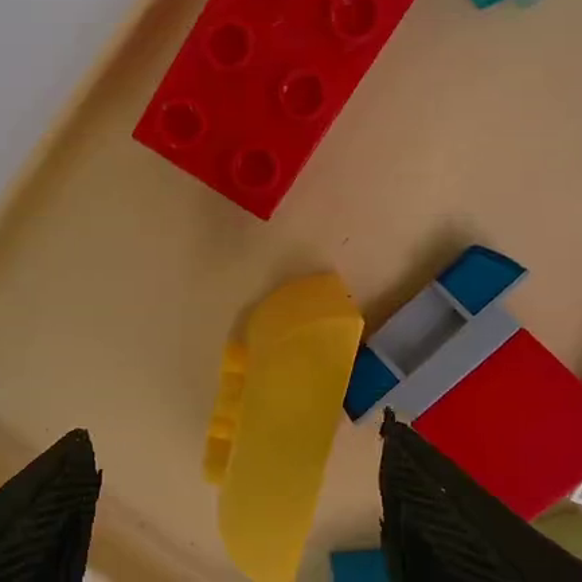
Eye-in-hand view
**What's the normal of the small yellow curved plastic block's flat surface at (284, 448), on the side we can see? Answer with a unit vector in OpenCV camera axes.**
(0.01, 0.27, -0.96)

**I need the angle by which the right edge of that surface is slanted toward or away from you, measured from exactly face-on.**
Toward me by 1°

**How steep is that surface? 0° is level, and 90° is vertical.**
2°

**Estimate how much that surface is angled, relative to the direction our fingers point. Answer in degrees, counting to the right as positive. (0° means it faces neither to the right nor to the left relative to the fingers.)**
-5

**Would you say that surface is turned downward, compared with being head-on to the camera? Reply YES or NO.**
YES

